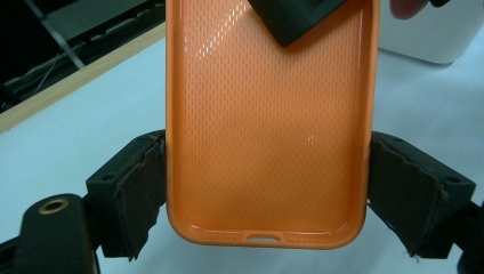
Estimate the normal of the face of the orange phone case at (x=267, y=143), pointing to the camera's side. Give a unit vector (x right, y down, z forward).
x=-0.06, y=0.00, z=-1.00
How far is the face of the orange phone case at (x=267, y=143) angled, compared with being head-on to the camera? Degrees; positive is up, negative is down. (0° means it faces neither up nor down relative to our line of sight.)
-1
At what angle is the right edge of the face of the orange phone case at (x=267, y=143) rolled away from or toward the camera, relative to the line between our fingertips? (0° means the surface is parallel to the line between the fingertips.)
4 degrees toward
